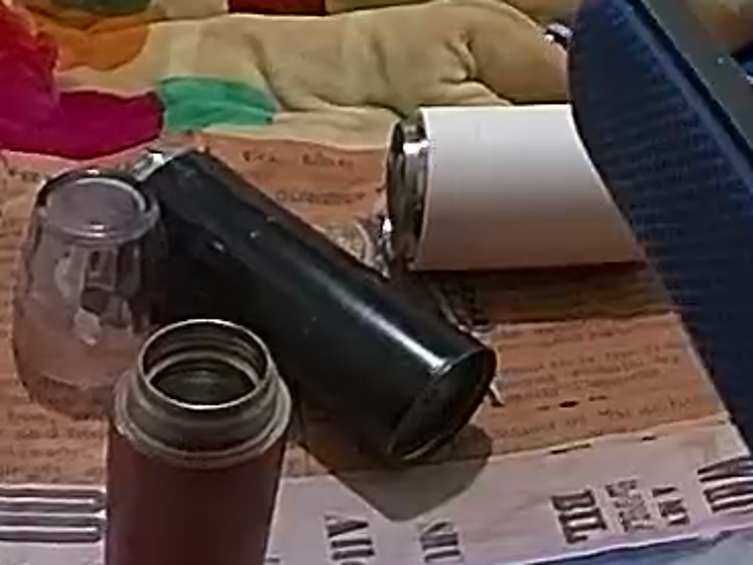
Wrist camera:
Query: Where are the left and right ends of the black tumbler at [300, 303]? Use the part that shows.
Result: [146, 166] and [457, 433]
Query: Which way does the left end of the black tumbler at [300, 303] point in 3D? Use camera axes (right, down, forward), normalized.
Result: x=-0.68, y=-0.56, z=0.47
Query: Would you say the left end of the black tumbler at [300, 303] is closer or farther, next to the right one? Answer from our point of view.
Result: Farther
